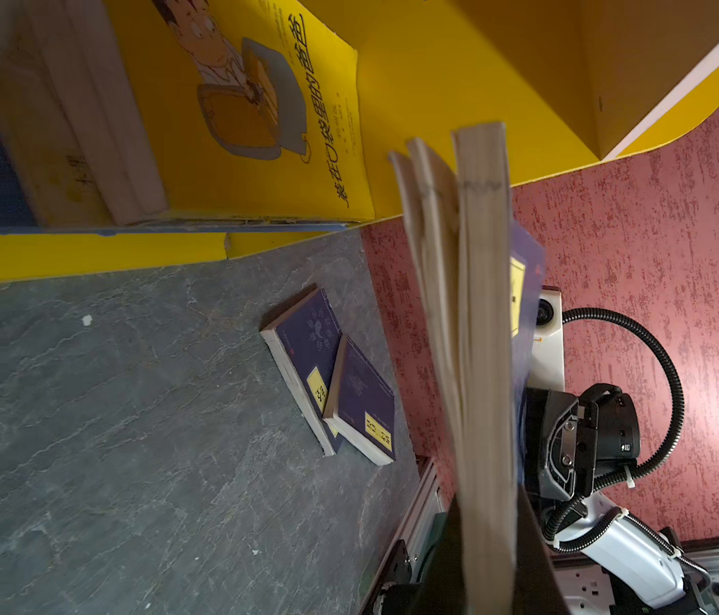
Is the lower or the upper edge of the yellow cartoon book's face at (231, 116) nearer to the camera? The lower edge.
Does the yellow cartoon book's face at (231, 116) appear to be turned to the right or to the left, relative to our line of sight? Right.
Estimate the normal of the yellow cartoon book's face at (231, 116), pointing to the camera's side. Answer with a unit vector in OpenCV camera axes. [0.87, -0.15, -0.47]
